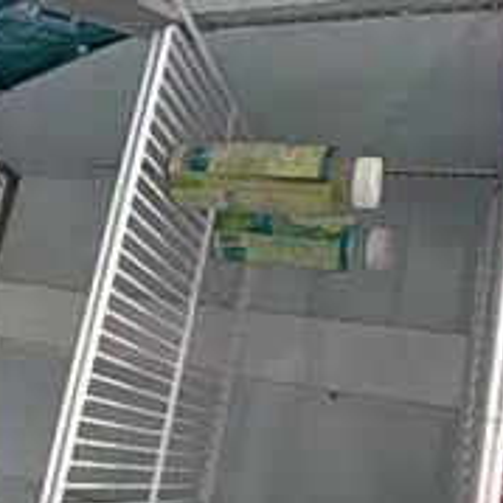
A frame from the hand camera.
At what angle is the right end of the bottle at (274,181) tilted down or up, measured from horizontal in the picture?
3 degrees down.

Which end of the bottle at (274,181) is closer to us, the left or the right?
The right end.

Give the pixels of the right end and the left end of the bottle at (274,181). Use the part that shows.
(381,187) and (169,175)

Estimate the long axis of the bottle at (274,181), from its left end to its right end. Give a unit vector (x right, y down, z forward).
(0.96, 0.09, -0.27)

